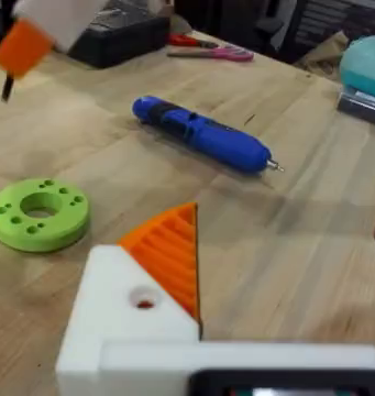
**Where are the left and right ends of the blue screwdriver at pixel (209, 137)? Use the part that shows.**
(134, 101) and (282, 171)

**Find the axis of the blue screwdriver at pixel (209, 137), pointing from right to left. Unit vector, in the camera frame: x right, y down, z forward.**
(-0.82, -0.45, 0.35)

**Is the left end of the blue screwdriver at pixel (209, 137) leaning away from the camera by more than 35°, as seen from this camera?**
No.

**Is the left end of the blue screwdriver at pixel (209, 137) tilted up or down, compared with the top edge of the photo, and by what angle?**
Up by 25°.

